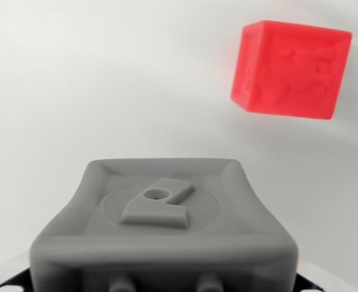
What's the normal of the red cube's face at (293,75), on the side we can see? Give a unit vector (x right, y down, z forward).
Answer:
[0.02, 0.27, -0.96]
